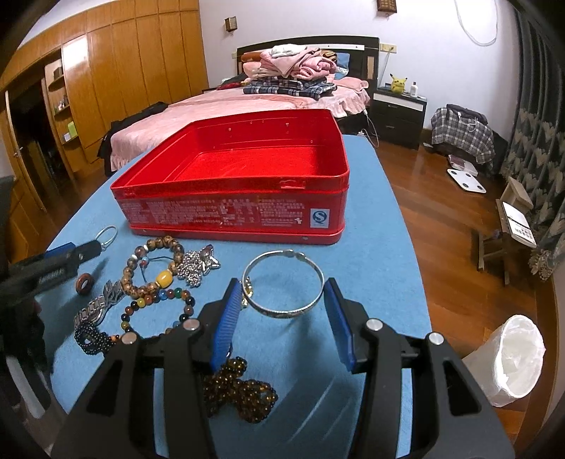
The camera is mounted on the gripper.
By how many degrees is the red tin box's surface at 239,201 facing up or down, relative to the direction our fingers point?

Down by 29 degrees

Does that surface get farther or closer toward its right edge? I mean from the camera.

Closer

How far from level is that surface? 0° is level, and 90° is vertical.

89 degrees

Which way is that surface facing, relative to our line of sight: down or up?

Down

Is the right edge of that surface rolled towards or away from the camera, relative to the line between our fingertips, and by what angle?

Towards by 7 degrees

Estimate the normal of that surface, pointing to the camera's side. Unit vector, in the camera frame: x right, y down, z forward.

[-0.12, 0.67, -0.73]

